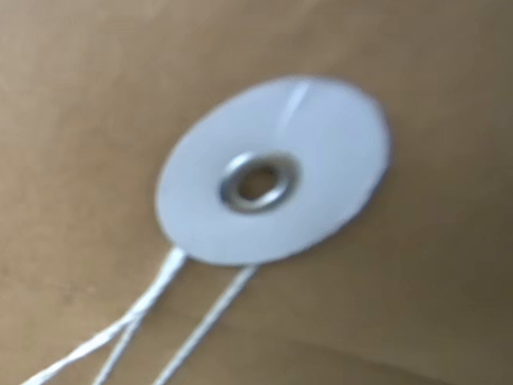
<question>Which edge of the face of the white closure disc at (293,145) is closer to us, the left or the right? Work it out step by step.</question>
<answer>Normal (right, down, forward): x=0.25, y=0.37, z=-0.89
Result: The left edge.</answer>
